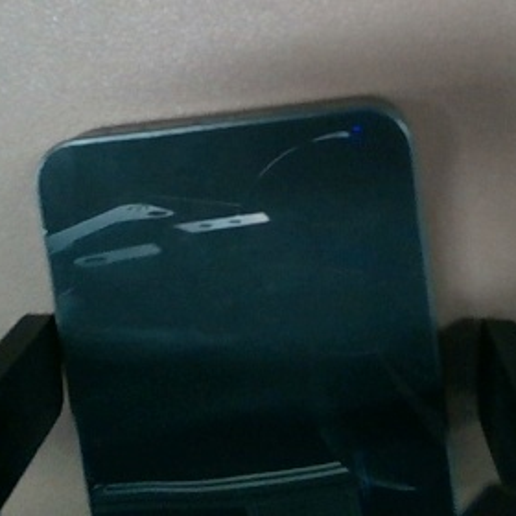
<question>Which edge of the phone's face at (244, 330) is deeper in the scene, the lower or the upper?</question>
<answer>lower</answer>
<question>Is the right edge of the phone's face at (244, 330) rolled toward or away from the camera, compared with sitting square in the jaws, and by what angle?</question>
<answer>3 deg toward</answer>
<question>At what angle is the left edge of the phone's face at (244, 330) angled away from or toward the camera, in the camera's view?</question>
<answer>9 deg away</answer>
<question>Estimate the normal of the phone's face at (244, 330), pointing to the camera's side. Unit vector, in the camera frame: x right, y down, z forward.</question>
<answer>x=-0.14, y=0.30, z=-0.94</answer>
